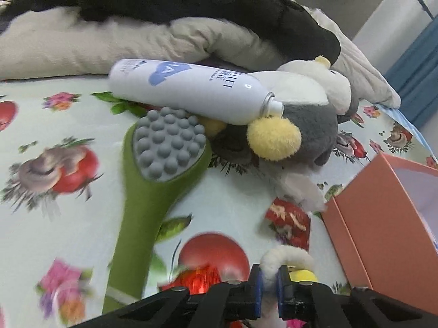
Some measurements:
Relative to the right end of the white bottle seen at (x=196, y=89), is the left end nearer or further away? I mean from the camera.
further away
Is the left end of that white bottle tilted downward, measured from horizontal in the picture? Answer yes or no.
no
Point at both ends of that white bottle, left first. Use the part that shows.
(x=108, y=75) and (x=282, y=112)
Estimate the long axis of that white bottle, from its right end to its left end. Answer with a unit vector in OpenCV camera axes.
x=-0.91, y=-0.30, z=0.28
